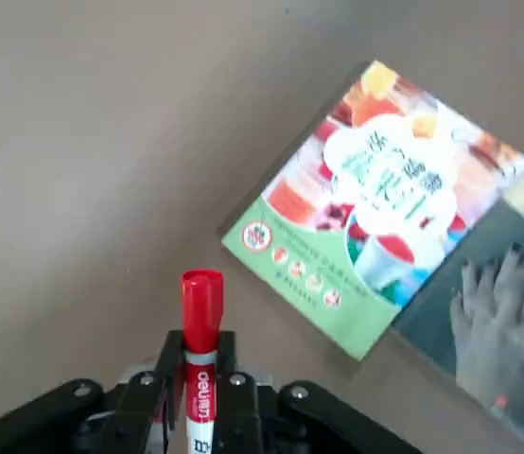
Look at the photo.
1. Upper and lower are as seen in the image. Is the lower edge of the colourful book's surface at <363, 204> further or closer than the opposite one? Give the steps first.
Normal (right, down, forward): x=-0.03, y=-0.12, z=-0.99
Result: Closer
